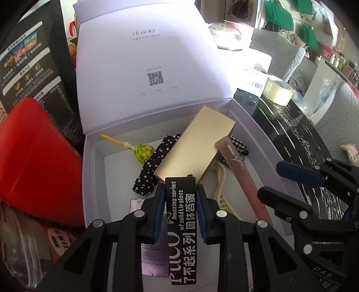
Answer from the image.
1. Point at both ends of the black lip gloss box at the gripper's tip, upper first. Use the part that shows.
column 180, row 176 and column 184, row 284
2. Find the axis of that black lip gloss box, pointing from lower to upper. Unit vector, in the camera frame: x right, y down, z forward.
[-0.04, -0.96, 0.28]
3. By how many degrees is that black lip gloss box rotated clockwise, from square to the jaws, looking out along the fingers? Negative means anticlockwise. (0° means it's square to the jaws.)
-2
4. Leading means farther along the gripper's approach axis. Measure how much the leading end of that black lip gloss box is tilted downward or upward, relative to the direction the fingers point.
upward by 61°
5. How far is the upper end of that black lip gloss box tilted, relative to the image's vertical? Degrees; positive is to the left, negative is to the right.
2
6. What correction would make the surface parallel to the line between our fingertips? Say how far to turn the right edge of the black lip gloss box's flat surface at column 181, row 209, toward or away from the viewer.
turn it away from the viewer by 2°
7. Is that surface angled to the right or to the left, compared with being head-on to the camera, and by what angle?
0°
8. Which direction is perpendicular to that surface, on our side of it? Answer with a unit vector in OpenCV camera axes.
[-0.01, -0.24, -0.97]
